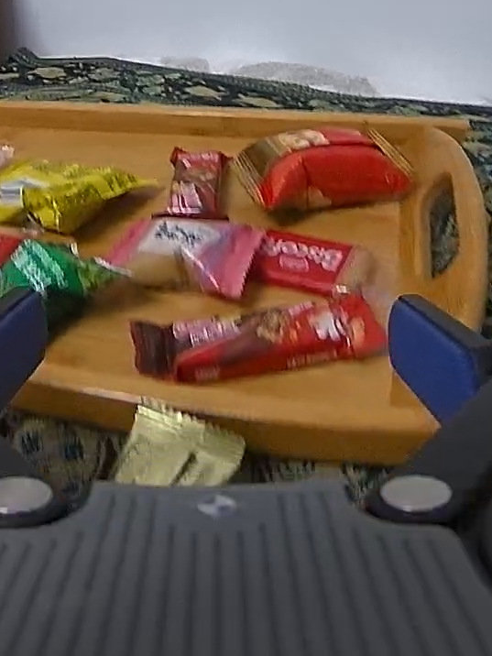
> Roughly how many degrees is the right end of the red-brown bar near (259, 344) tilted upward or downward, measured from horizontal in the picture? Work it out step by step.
Ends: right (384, 320); left (134, 363)
Result: up by 10 degrees
